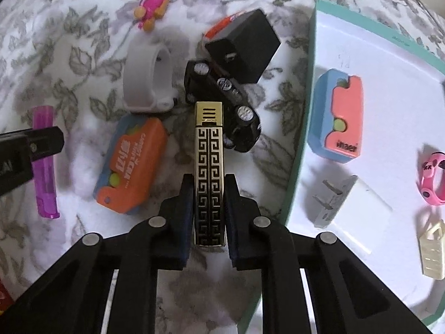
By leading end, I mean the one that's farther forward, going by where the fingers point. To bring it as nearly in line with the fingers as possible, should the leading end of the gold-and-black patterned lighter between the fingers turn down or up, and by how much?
Turn it 59 degrees down
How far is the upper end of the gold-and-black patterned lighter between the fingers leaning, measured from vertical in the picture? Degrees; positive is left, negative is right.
0
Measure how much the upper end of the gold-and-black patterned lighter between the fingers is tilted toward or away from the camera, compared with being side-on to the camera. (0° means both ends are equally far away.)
3 degrees away
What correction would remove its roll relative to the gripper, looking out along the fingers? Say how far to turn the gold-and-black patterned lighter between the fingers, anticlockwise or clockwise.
0 degrees
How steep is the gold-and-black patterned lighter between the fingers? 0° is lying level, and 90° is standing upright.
5 degrees
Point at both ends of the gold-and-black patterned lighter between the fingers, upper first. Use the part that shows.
x=209, y=101 and x=209, y=246
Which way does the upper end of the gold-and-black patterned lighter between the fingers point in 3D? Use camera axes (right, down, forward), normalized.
[-0.01, -1.00, 0.08]
